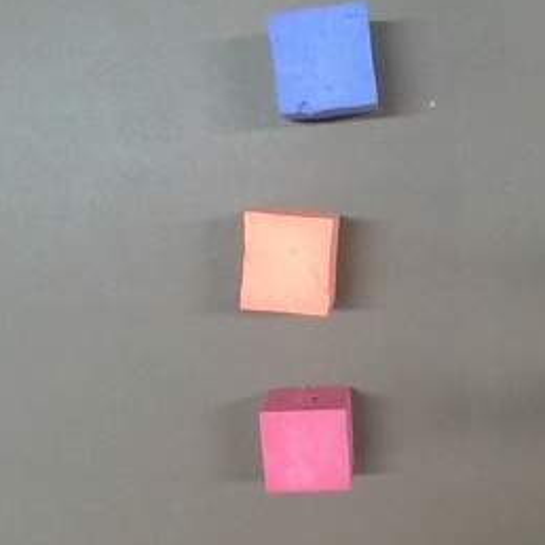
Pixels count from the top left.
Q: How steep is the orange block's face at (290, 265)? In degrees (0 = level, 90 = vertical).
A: 2°
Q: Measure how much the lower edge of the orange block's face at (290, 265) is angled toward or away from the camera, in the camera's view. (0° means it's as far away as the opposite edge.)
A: Away from the camera by 3°
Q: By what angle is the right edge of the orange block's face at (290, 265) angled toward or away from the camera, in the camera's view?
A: Toward the camera by 7°
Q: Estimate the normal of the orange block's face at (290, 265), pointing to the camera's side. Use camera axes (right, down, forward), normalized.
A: [-0.14, 0.07, -0.99]
